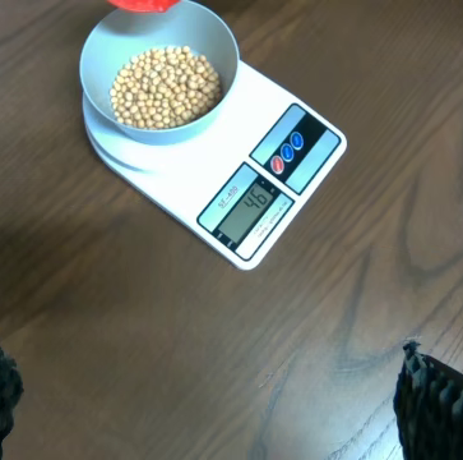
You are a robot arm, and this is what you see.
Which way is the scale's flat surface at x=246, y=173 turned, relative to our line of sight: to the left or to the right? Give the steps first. Normal (right, down, forward): (0.13, -0.21, -0.97)
Result: To the right
